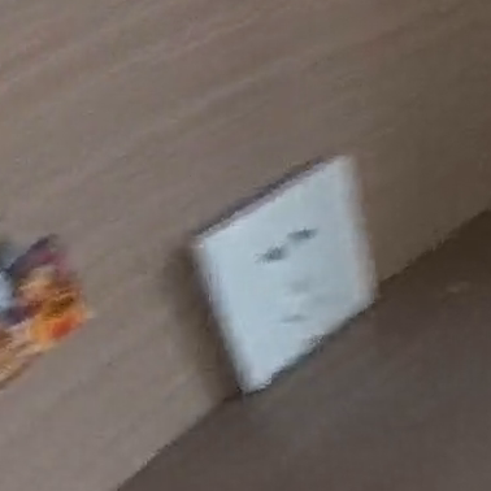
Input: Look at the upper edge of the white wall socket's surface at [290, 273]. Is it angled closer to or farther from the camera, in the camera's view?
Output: closer
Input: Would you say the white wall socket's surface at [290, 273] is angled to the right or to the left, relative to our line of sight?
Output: right
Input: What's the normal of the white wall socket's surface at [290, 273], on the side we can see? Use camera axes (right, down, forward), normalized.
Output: (0.50, 0.32, -0.80)
